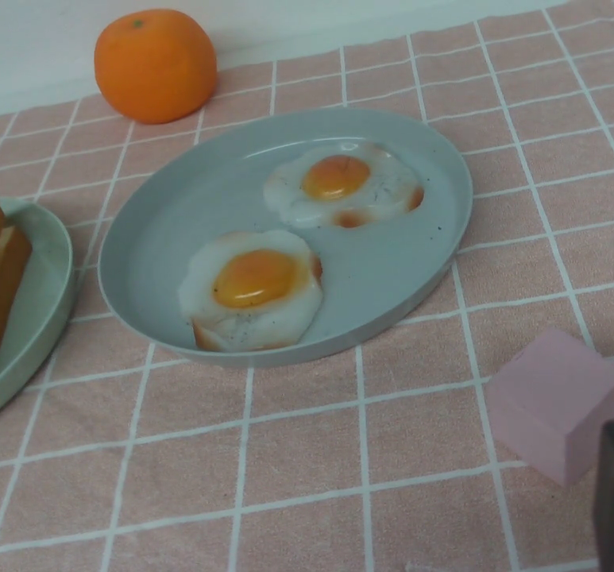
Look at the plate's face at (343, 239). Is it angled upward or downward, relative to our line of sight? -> up
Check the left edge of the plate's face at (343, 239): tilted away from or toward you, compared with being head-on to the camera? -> away
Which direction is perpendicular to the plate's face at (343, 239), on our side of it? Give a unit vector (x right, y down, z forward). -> [-0.24, -0.68, -0.69]
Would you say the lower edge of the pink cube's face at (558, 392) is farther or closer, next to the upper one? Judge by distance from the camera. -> closer
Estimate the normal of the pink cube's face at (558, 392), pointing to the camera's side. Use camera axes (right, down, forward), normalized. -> [-0.29, -0.68, -0.68]
